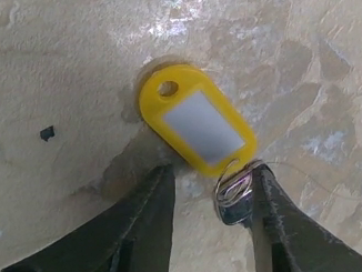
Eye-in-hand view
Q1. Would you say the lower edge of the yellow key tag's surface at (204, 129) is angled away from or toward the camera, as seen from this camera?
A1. Away.

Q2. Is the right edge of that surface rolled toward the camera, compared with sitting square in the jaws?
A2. Nope.

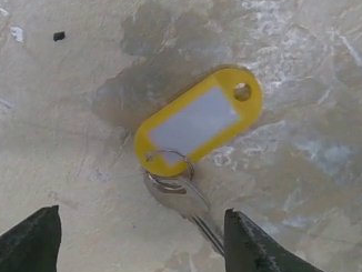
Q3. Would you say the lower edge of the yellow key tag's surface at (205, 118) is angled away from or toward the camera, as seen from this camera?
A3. Away.

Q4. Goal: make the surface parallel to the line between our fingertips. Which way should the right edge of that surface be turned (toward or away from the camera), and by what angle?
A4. Turn it 3° away from the camera.

